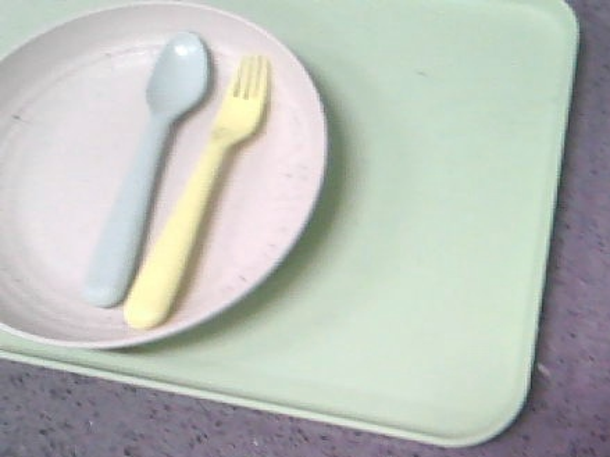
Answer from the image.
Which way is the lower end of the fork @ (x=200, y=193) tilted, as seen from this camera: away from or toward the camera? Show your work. Ends: lower (x=134, y=327); upper (x=265, y=57)
Axis, upper to lower (right, down, forward): [-0.33, 0.81, -0.48]
Result: toward the camera
